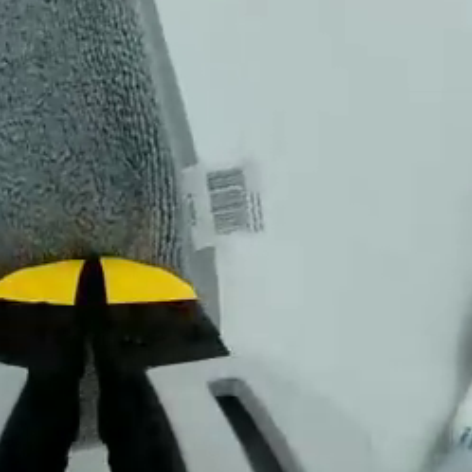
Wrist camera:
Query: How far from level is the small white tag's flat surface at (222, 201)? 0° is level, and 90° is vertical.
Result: 3°
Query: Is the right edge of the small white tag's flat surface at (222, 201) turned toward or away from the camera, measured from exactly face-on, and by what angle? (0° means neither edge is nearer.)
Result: Away from the camera by 35°
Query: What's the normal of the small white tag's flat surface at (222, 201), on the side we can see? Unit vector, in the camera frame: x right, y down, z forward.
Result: x=0.60, y=0.14, z=-0.79
